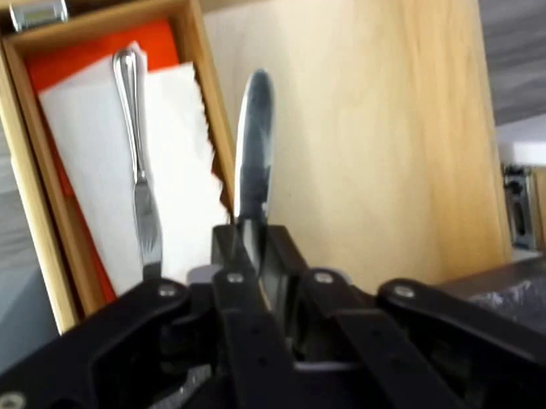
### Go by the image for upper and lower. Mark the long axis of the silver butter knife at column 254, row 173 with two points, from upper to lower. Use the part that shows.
column 259, row 69 and column 250, row 274

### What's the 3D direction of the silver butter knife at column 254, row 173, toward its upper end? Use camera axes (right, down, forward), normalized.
(0.05, -0.97, -0.24)

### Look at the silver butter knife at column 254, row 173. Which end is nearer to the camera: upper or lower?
Upper.

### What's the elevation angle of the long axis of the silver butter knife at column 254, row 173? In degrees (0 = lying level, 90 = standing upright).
6°.

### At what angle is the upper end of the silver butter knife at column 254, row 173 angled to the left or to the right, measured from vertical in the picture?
3° right.

